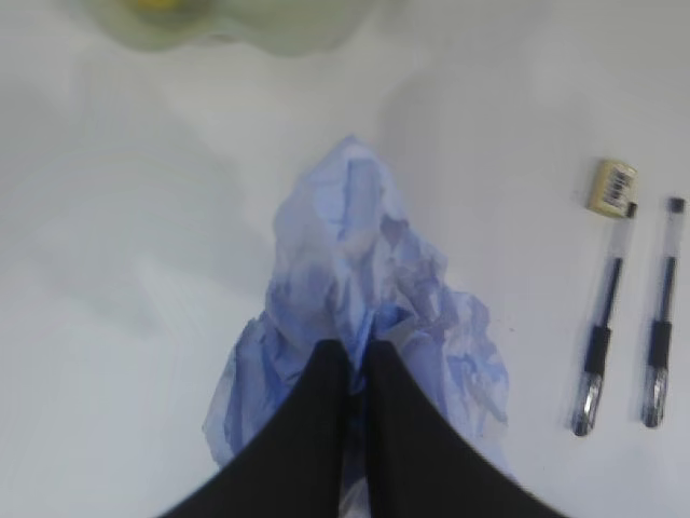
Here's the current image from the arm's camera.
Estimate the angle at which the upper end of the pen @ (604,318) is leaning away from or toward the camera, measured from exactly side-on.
Away by 7°.

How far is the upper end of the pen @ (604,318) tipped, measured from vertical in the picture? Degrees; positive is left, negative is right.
-12

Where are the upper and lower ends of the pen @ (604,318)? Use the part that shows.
(628,202) and (580,436)

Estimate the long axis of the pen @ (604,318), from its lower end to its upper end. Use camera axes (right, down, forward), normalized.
x=0.27, y=-0.96, z=0.11

